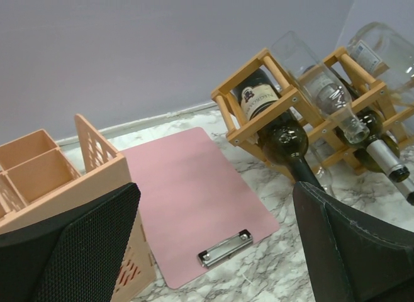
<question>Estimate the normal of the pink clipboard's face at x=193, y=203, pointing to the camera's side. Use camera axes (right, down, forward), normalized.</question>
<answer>x=0.04, y=-0.70, z=-0.71</answer>
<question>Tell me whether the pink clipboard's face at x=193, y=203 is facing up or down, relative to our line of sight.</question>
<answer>Up</answer>
